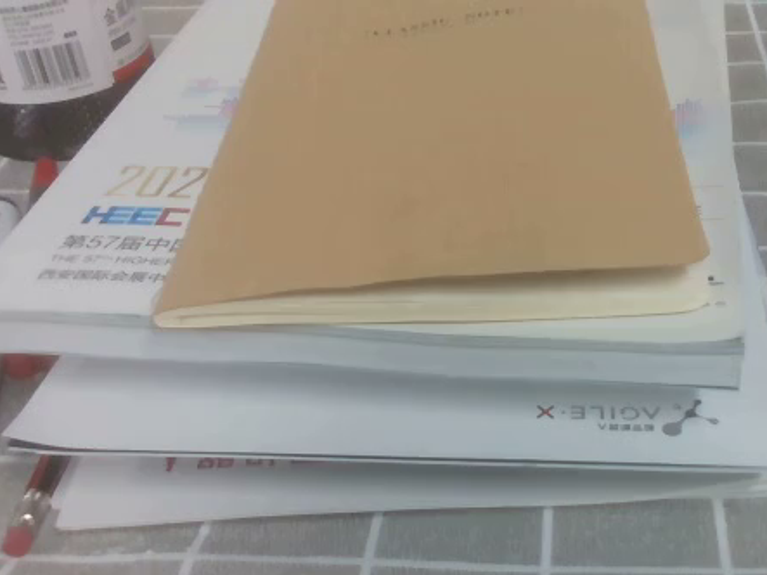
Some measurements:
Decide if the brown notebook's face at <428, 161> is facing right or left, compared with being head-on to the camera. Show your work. Normal (right, down, forward): [-0.16, -0.77, -0.62]
Result: Left.
